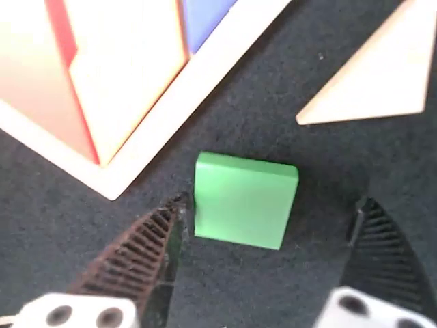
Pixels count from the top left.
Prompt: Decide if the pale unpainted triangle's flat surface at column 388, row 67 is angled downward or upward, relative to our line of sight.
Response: downward

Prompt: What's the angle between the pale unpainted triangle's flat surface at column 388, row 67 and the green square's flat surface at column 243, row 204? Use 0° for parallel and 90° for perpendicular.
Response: 3 degrees

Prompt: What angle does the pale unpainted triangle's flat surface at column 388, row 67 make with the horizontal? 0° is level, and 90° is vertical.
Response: 4 degrees

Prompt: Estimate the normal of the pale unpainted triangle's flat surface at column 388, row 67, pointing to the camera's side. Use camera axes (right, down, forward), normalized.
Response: (-0.12, 0.47, -0.87)

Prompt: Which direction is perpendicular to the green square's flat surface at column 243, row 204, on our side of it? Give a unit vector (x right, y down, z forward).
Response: (-0.12, 0.52, -0.85)

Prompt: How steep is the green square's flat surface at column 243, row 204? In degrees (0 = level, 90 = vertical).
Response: 3 degrees

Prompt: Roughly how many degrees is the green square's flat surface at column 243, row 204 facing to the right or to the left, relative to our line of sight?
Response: to the left by 4 degrees

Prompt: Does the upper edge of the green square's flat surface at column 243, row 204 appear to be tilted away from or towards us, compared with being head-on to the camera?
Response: towards us

